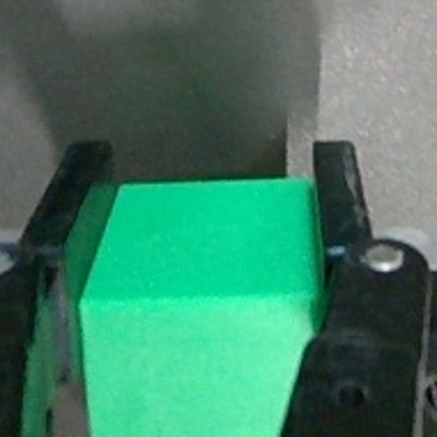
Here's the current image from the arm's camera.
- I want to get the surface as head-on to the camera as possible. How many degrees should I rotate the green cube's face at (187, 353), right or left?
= turn it right by 6°
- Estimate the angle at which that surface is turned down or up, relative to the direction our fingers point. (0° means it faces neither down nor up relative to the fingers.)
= down by 6°
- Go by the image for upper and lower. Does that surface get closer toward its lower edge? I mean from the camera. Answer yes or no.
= no
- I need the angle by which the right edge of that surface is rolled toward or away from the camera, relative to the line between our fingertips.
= toward the camera by 1°
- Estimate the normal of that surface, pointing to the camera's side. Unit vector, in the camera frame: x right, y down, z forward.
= [-0.06, 0.52, -0.85]
